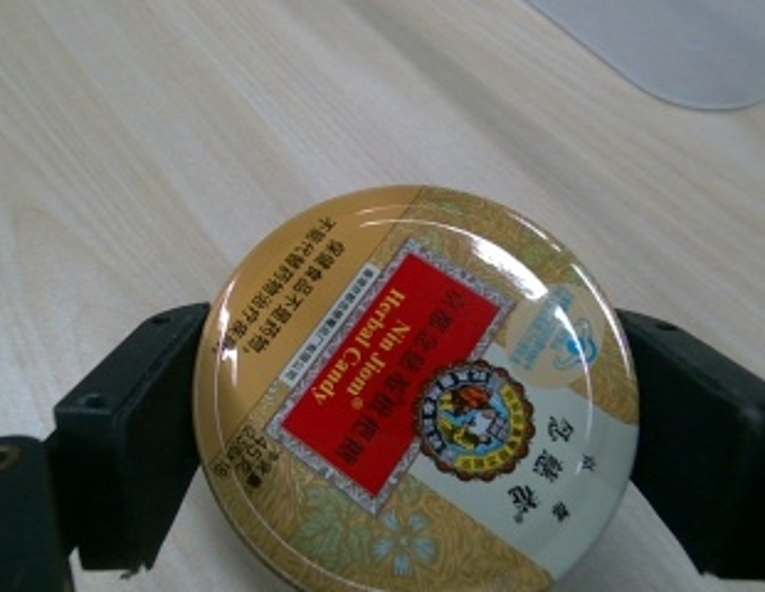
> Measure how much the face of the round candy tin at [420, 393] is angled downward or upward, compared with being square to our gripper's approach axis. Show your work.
Normal (right, down, forward): (0.02, -0.35, -0.94)
Fingers: (-0.06, -0.31, 0.95)
Result: Up by 38 degrees
